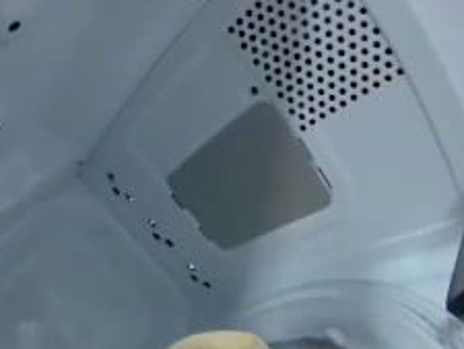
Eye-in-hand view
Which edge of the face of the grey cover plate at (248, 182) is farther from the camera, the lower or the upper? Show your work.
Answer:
Normal (right, down, forward): (-0.43, 0.43, -0.79)
Result: The lower edge
